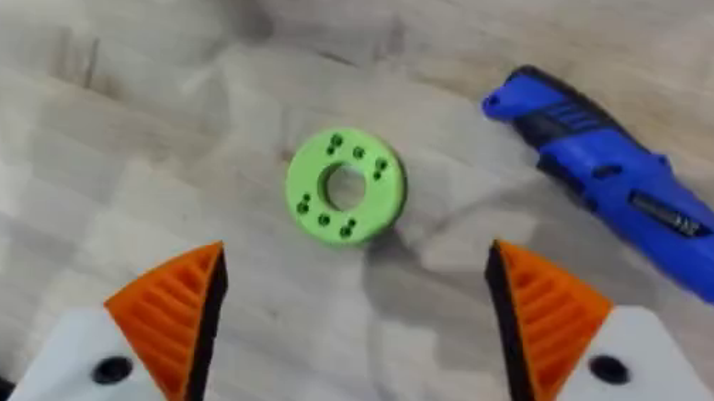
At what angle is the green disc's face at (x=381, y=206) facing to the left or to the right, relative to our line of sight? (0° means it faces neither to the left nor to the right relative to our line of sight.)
left by 10 degrees

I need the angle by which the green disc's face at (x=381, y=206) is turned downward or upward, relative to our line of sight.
up by 1 degree

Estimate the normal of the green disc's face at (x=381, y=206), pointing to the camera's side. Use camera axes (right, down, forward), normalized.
x=-0.23, y=-0.02, z=-0.97

